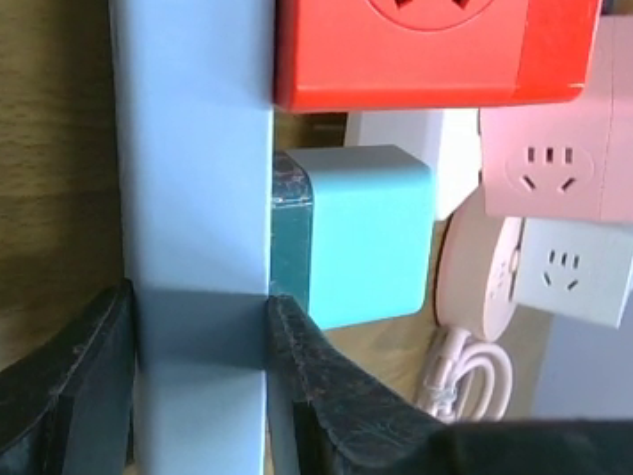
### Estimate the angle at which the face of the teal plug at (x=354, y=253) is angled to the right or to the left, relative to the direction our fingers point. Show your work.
Normal (right, down, forward): x=0.42, y=0.34, z=-0.84
Fingers: x=-0.08, y=-0.79, z=0.61
Result: right by 21°

